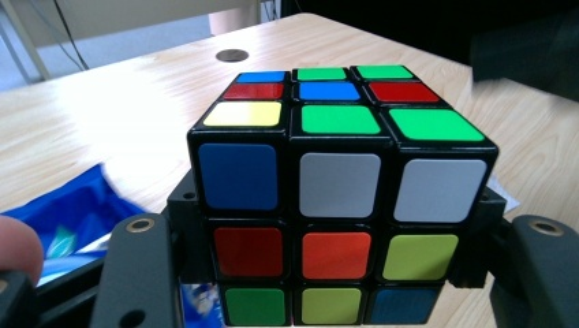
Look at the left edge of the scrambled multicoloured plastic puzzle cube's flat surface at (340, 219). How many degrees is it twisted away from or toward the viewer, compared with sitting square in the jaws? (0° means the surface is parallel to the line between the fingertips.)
3 degrees away from the viewer
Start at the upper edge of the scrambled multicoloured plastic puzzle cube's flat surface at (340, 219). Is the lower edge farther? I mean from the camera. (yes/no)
yes
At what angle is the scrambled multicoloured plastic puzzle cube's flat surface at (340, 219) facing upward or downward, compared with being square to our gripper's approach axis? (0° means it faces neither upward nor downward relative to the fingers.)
9 degrees downward
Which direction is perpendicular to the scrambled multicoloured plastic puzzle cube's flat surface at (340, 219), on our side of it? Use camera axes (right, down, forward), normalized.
x=-0.05, y=0.45, z=-0.89
